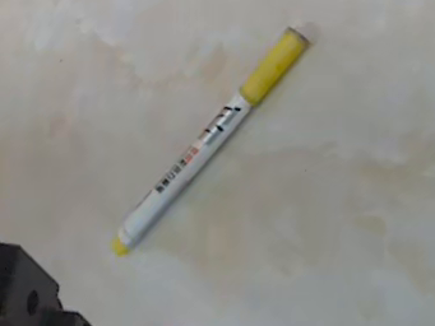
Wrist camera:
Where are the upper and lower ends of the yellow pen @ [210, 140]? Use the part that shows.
[302, 34] and [114, 251]
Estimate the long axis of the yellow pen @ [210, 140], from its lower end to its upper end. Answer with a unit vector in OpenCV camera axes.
[0.67, -0.68, -0.29]
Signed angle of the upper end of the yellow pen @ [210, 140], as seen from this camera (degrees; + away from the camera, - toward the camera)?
-17
